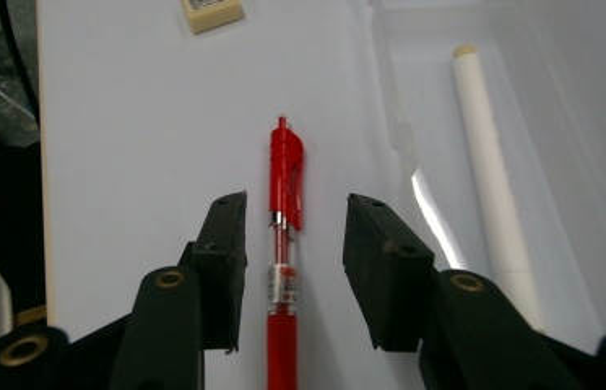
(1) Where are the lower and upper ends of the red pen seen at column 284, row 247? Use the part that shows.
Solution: column 279, row 389 and column 288, row 117
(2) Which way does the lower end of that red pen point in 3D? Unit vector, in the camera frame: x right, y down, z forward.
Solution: x=-0.01, y=0.91, z=-0.41
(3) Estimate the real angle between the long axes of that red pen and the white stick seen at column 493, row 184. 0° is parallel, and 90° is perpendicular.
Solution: 1 deg.
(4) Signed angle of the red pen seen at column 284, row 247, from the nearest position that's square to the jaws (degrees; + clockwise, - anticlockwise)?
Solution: 4
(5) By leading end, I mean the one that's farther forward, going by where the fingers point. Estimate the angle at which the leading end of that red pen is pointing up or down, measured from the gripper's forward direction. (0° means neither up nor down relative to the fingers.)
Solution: Up by 48 deg.
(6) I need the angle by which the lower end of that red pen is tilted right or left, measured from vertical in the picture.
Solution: Left by 2 deg.
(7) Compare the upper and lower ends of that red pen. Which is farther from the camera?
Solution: Upper.
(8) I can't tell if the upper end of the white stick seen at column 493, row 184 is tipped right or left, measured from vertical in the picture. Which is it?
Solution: Left.
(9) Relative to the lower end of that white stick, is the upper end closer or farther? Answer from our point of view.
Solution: Farther.
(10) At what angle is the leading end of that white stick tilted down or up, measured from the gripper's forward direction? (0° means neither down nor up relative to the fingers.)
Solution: Up by 49 deg.
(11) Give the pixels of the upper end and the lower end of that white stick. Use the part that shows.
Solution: column 460, row 46 and column 527, row 332
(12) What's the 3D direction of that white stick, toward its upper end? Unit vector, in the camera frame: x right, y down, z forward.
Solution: x=0.01, y=-0.92, z=0.40
